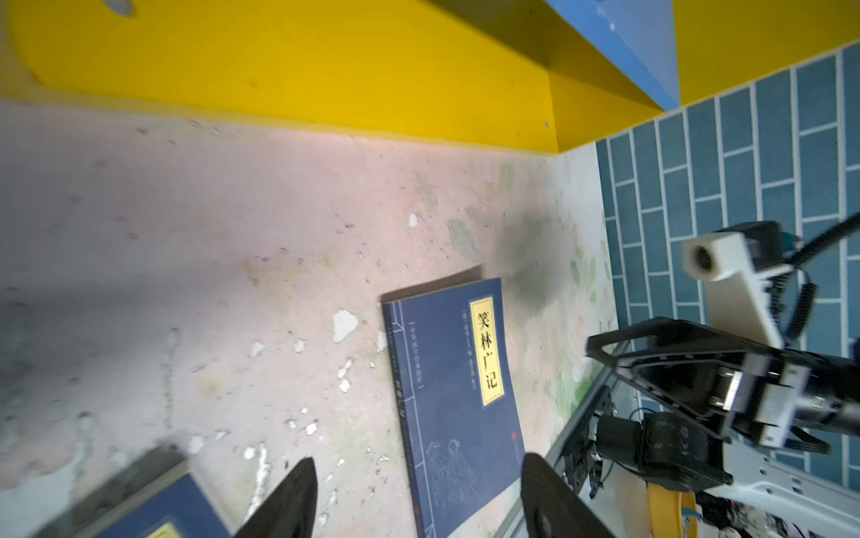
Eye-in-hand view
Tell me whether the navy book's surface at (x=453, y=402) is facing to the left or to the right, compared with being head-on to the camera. Right
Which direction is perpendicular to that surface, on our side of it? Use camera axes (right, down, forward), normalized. [0.66, -0.11, -0.75]
